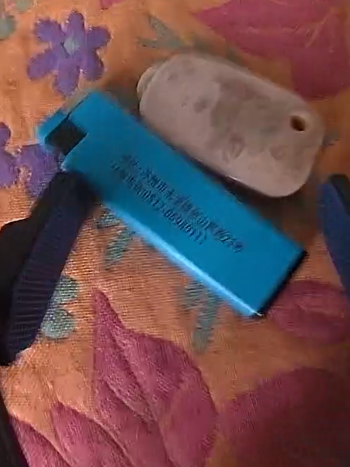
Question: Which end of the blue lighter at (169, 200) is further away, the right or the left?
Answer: the left end

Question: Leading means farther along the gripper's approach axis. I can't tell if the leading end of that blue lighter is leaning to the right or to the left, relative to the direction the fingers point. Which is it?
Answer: to the left

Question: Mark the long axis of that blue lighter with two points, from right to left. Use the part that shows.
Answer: (280, 292) and (62, 102)

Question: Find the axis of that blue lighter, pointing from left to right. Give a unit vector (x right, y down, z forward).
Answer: [0.74, 0.66, -0.09]

